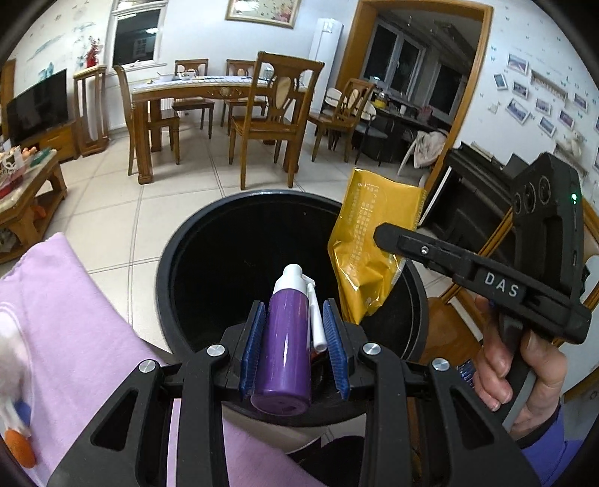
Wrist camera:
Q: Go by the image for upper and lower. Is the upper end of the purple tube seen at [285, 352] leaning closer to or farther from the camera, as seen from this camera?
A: Farther
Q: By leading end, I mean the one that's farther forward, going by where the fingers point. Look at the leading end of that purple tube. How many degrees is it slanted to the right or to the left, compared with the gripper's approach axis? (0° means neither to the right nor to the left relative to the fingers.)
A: Right by 2°
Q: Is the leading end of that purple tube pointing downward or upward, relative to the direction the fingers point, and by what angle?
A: Up by 17°
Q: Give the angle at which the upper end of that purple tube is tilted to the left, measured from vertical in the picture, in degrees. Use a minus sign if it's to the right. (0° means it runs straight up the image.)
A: -4
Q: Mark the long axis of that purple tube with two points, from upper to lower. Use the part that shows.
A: [290, 288] and [281, 416]
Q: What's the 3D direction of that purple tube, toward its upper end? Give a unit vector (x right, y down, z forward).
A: [0.01, -0.51, 0.86]
